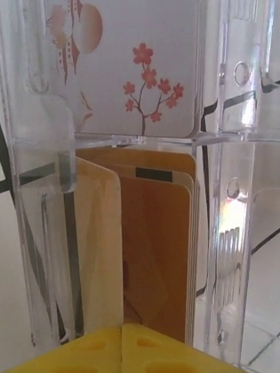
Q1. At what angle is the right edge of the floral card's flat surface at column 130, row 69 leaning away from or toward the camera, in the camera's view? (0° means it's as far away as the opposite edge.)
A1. Toward by 37 deg.

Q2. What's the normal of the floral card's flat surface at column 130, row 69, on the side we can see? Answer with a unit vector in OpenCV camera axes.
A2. [-0.58, 0.20, -0.79]

